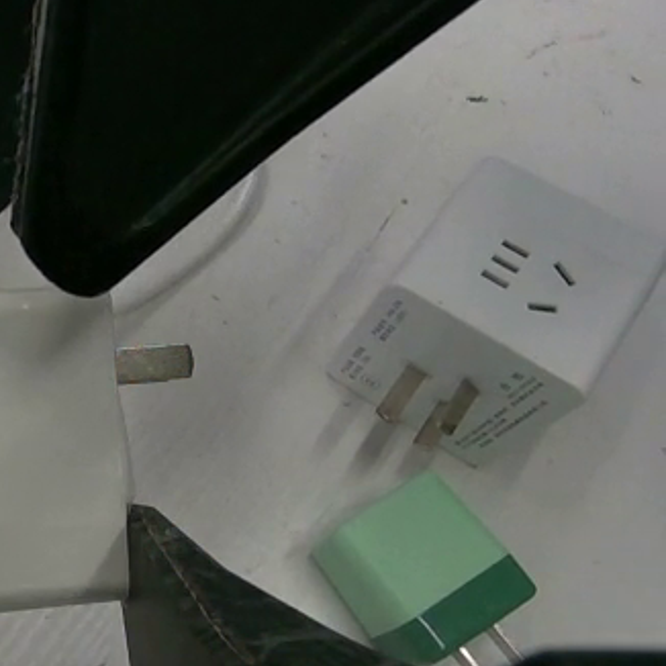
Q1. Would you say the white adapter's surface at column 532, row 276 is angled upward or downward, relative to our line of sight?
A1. Upward

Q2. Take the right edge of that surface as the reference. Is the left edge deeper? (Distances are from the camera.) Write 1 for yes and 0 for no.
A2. 0

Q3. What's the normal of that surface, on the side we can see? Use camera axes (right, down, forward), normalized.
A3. (0.31, -0.47, -0.83)

